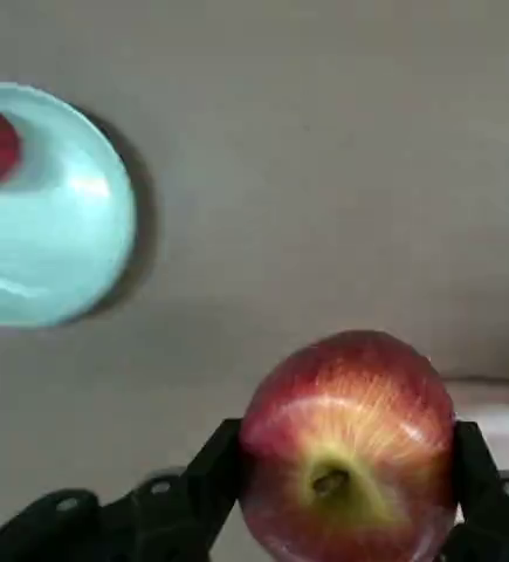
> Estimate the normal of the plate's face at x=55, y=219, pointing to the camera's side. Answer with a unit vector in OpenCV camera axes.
x=-0.26, y=0.07, z=-0.96
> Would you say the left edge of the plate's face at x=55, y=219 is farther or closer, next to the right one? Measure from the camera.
farther
